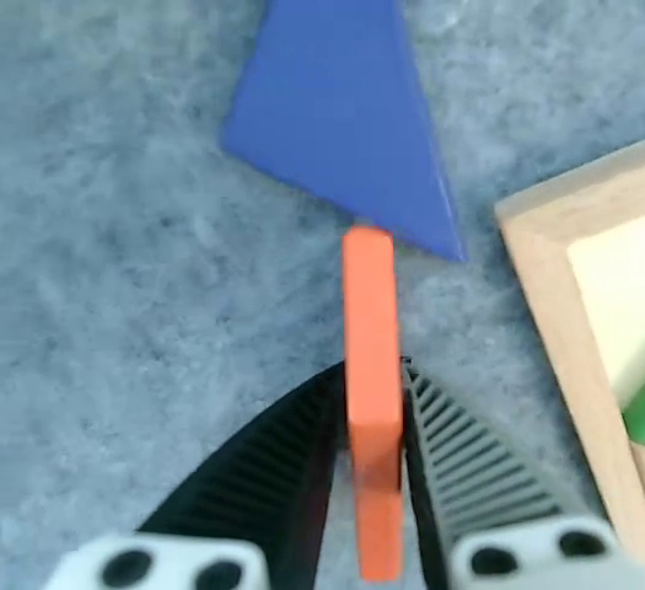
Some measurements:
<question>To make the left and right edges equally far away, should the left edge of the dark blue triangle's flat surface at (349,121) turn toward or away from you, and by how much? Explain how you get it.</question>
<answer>Normal (right, down, forward): x=-0.09, y=0.51, z=-0.86
Result: Turn it toward me by 3°.</answer>
